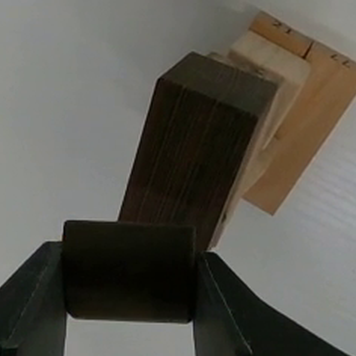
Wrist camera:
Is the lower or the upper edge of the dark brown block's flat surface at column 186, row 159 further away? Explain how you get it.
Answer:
Normal (right, down, forward): [-0.31, 0.44, -0.84]
Result: the lower edge
